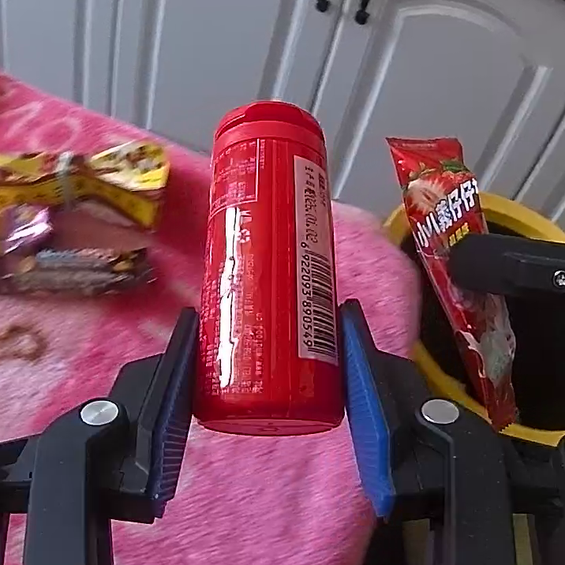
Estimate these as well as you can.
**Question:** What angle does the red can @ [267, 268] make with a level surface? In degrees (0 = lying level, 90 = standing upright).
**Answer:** 12°.

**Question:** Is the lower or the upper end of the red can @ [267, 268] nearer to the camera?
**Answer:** Lower.

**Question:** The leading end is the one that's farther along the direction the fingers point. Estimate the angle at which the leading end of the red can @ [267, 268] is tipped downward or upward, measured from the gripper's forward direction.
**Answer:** Up by 39°.

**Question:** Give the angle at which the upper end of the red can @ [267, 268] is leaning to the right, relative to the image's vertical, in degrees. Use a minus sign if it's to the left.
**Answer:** 0

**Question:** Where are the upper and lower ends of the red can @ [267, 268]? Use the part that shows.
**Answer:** [266, 101] and [267, 435]

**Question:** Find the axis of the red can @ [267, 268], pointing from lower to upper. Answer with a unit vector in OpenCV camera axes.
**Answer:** x=-0.02, y=-0.89, z=0.45

